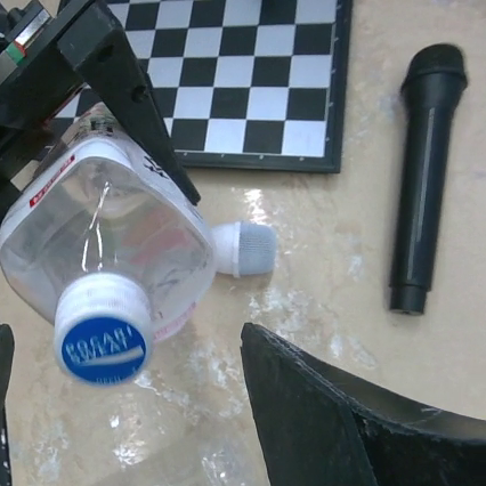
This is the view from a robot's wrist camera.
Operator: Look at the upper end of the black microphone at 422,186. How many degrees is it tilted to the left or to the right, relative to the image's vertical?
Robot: 6° right
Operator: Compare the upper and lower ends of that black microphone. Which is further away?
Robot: Upper
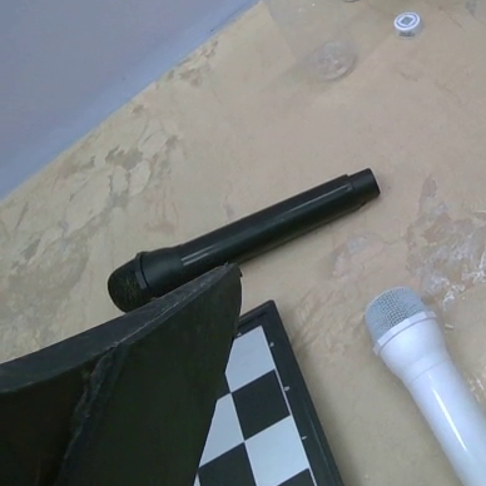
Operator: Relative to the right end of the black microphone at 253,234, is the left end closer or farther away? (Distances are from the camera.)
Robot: Farther away
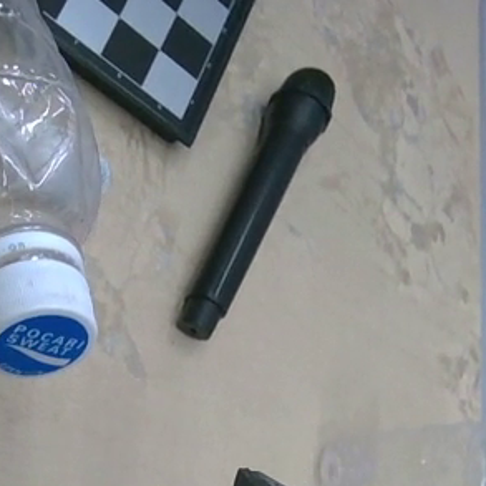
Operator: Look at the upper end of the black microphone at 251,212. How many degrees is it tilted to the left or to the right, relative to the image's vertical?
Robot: 25° right
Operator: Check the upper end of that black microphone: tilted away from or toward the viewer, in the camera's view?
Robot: Away
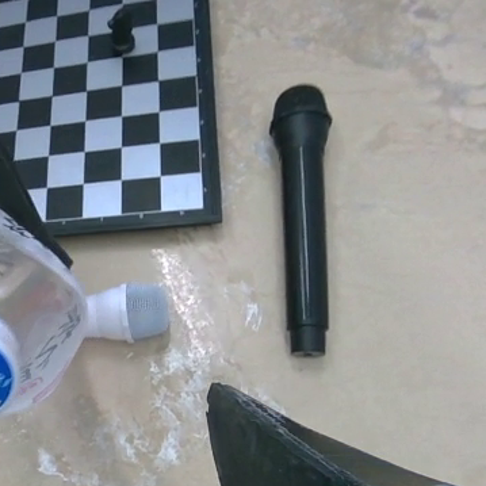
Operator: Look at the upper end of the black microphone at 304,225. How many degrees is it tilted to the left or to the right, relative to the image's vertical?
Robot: 3° left
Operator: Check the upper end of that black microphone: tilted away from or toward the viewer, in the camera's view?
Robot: Away
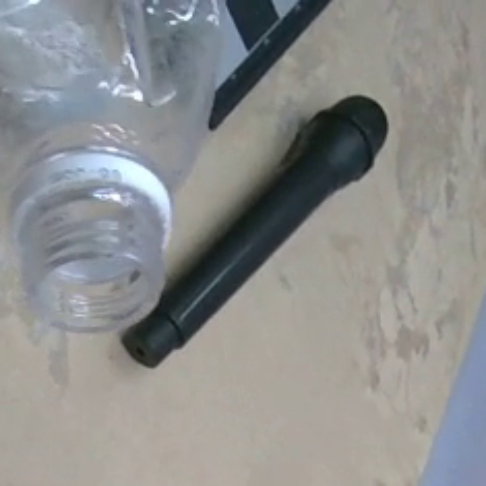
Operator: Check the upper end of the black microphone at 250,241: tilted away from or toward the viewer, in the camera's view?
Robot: Away
